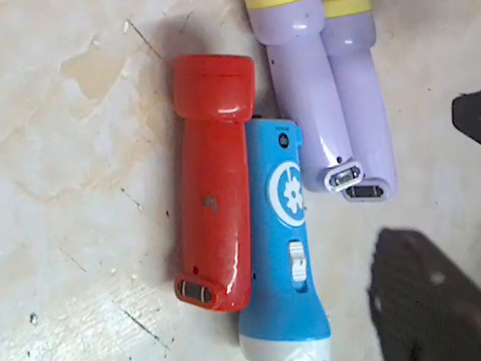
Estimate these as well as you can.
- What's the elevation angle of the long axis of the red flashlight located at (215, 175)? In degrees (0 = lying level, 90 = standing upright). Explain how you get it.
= Ends: lower (217, 311); upper (213, 55)
Axis, upper to lower (right, down, forward): [-0.01, 0.99, 0.12]
Up: [0.67, 0.04, -0.74]
Result: 3°.
